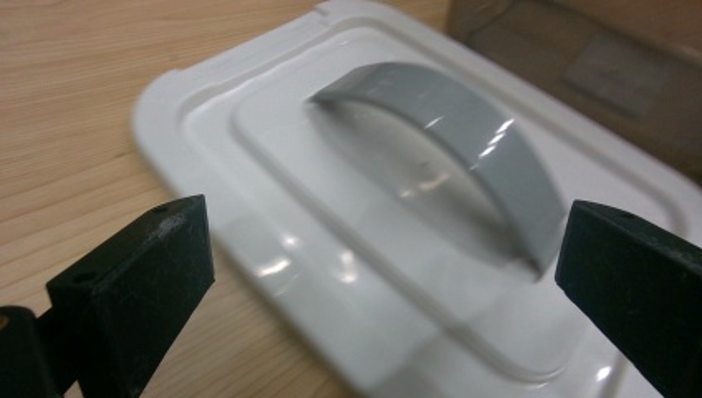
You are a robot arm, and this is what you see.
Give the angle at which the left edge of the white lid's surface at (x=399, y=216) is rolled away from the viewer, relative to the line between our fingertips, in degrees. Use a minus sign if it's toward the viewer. -6
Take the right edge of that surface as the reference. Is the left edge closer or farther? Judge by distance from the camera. closer
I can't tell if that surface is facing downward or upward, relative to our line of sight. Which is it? up
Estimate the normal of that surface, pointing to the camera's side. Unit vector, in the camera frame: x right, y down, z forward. (0.10, -0.54, -0.83)
